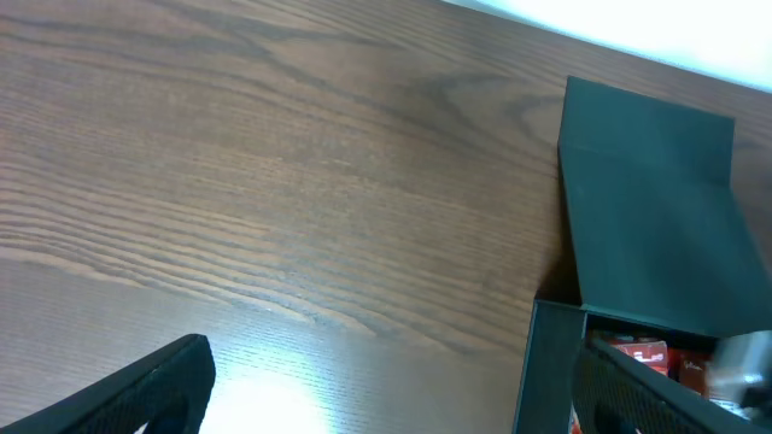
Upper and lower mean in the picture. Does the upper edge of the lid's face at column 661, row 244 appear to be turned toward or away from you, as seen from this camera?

away from me

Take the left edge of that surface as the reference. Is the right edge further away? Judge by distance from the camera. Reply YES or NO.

YES

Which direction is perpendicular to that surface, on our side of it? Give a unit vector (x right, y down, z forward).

x=0.19, y=-0.53, z=-0.83

